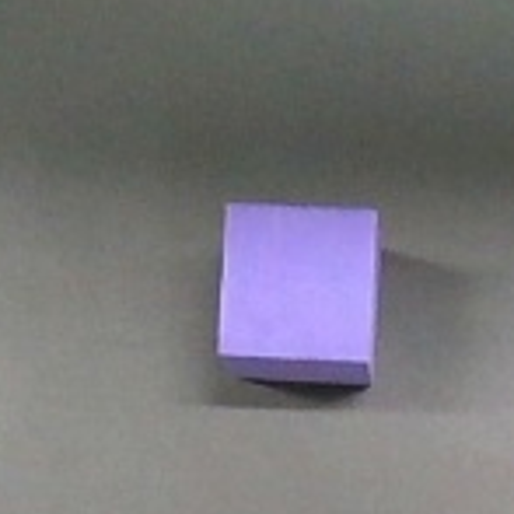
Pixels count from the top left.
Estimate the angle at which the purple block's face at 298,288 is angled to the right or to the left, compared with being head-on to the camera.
3 degrees left
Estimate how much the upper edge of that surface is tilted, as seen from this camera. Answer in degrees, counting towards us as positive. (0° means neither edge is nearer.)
-12
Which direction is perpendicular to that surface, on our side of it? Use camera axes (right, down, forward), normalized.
(-0.08, -0.23, -0.97)
